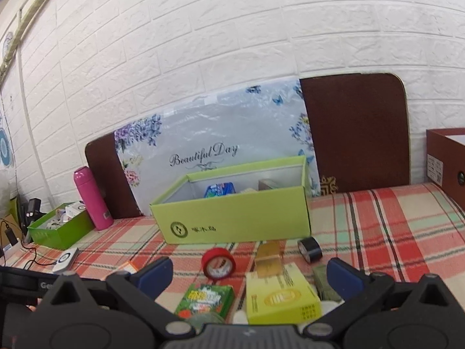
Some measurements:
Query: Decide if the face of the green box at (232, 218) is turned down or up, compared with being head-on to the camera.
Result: Down.
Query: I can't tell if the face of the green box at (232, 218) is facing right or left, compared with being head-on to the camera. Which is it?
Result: Left.
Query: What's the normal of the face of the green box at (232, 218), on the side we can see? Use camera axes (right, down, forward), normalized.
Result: [-0.29, 0.38, -0.88]
